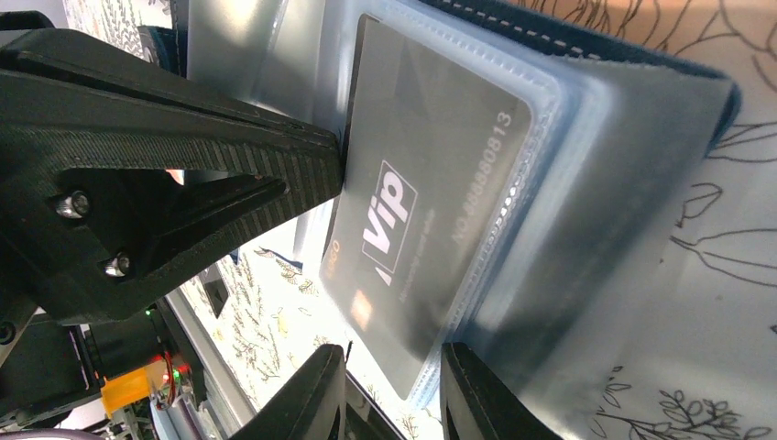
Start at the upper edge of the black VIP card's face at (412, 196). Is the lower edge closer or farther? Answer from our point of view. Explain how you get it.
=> Normal (right, down, forward): x=-0.80, y=0.19, z=-0.57
Result: Farther.
